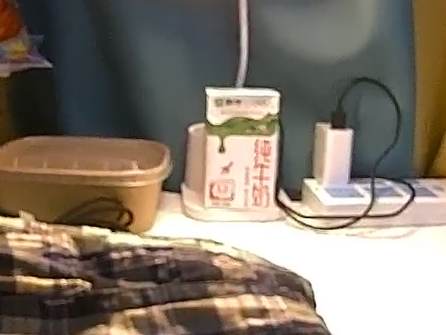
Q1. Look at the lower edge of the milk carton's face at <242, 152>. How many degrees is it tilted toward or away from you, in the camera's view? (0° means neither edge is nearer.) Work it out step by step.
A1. Normal (right, down, forward): (0.04, 0.24, -0.97)
Result: 12 degrees away

